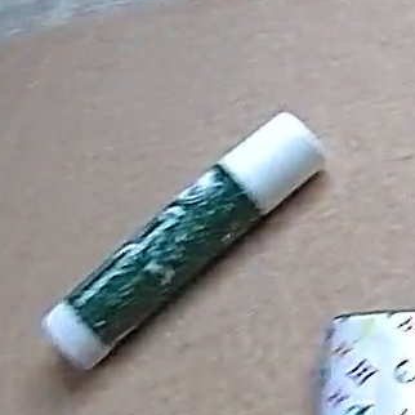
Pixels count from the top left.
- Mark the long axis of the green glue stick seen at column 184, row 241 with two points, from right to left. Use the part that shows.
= column 313, row 133 and column 59, row 355
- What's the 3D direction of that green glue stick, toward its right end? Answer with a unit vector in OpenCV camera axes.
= x=0.76, y=-0.65, z=0.05
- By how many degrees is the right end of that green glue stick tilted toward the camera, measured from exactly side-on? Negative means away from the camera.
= 0
